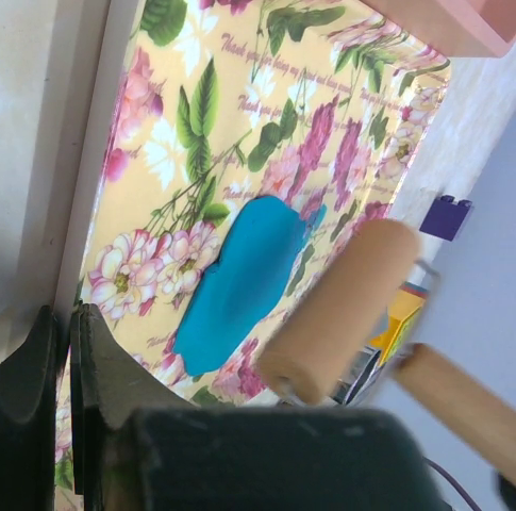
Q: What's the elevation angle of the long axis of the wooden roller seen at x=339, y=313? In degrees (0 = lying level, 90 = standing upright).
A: 3 deg.
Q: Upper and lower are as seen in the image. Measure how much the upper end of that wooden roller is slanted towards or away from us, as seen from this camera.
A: 38 deg away.
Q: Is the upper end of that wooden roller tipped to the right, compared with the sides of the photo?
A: Yes.
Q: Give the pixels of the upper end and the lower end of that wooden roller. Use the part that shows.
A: x=402, y=224 and x=280, y=395
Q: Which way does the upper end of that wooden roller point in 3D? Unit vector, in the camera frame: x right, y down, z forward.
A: (0.51, -0.62, 0.60)
